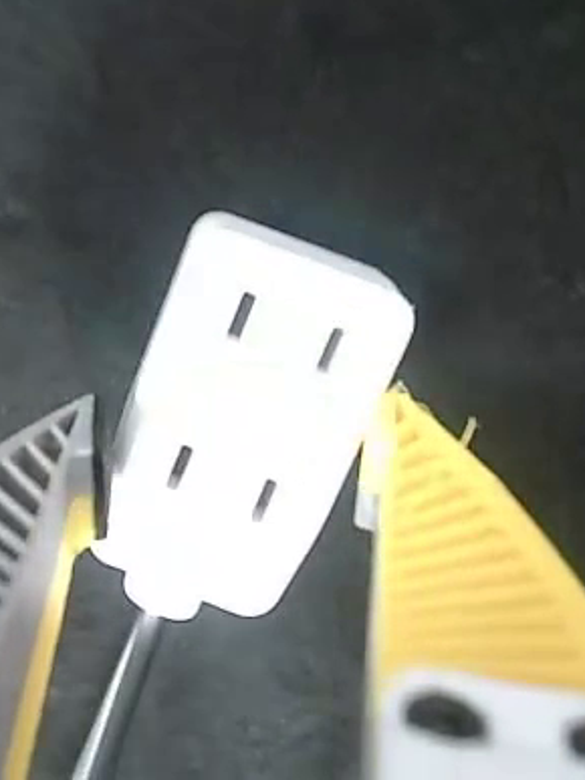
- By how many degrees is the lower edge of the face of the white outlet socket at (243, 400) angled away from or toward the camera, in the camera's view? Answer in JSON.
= {"direction": "away", "degrees": 20}
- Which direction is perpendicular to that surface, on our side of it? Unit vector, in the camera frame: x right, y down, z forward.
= x=0.07, y=0.33, z=-0.94
